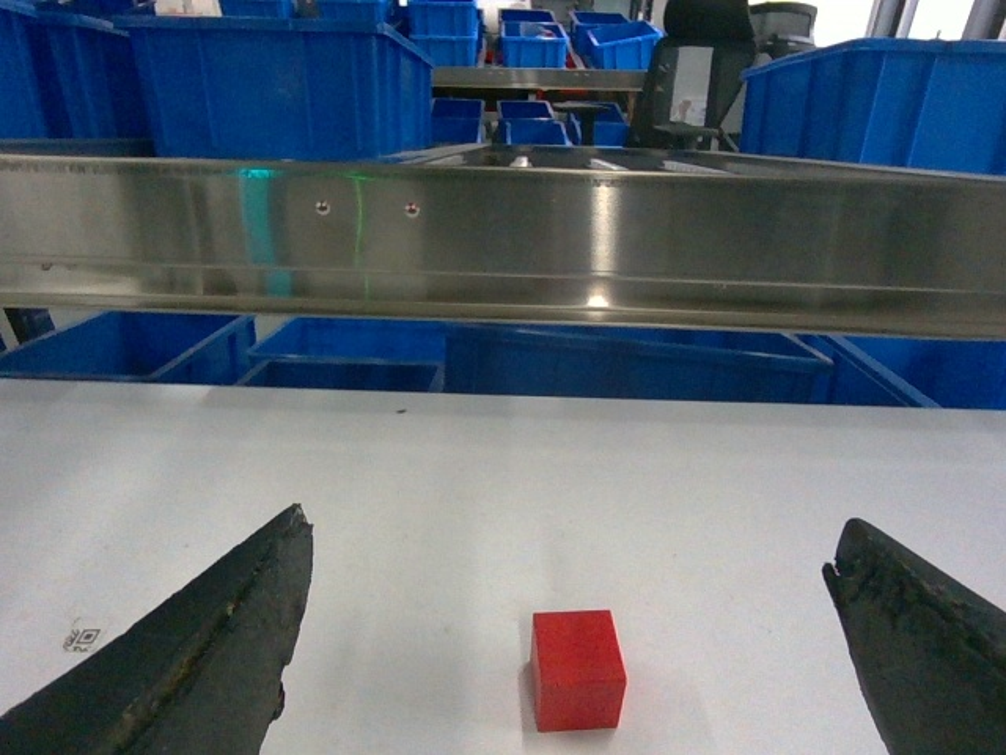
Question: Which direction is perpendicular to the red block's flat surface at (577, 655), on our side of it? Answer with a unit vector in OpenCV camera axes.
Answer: (-0.05, -0.85, -0.52)

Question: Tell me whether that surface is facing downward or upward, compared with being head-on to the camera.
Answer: Up.

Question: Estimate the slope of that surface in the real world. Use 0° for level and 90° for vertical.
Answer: 4 degrees.

